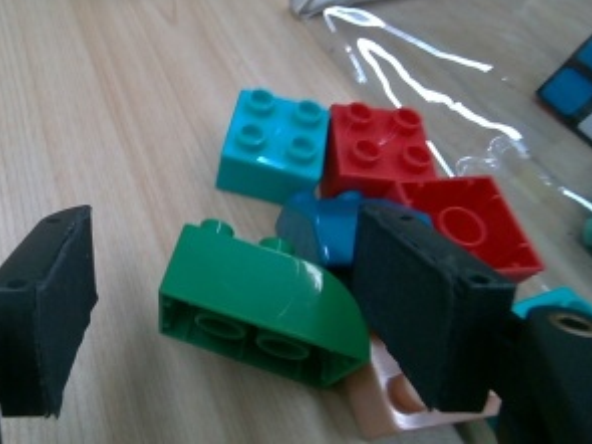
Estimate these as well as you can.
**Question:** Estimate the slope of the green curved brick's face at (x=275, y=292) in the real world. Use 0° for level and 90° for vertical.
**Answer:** 2 deg

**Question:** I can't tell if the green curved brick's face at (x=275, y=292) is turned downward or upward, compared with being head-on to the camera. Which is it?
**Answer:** up

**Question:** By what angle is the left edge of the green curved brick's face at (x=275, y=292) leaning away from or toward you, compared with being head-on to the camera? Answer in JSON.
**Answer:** {"direction": "toward", "degrees": 13}

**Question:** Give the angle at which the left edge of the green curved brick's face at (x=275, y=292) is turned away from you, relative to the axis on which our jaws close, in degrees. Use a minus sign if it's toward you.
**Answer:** -2

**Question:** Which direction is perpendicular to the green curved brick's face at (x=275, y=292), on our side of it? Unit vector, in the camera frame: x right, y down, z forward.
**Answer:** (0.25, -0.47, -0.84)

